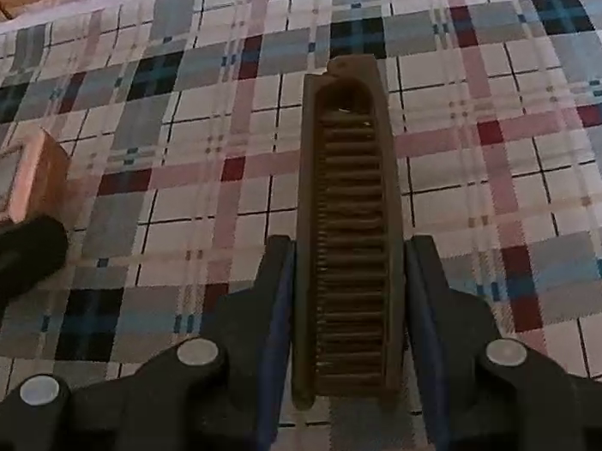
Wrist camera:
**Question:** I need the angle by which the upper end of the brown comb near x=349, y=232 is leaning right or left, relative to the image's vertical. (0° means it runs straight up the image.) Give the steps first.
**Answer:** Ends: upper x=341, y=55; lower x=358, y=407
Result: left by 3 degrees

